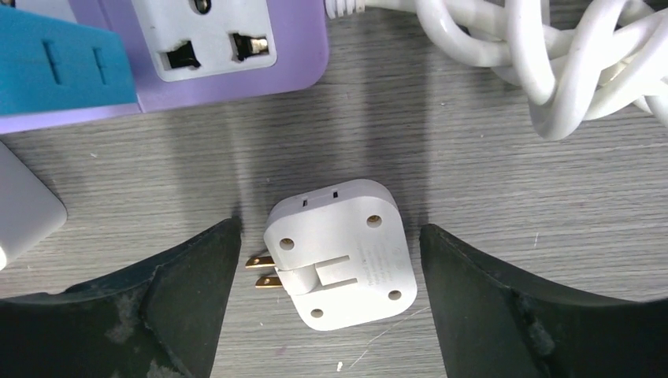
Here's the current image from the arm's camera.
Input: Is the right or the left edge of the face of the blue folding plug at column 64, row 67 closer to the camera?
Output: Left
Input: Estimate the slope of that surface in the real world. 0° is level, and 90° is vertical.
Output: 89°
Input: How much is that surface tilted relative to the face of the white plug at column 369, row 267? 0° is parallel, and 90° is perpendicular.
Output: 88°
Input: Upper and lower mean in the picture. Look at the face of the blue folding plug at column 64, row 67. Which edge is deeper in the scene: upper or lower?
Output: Upper
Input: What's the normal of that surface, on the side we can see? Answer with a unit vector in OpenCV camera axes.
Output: (1.00, -0.08, -0.01)
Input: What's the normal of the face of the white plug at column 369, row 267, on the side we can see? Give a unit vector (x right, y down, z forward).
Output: (-0.01, 0.41, -0.91)
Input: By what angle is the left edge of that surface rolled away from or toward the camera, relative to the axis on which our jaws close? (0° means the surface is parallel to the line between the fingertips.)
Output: 0°
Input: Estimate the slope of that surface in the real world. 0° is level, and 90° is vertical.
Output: 3°
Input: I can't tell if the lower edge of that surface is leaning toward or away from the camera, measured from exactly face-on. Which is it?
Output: Away
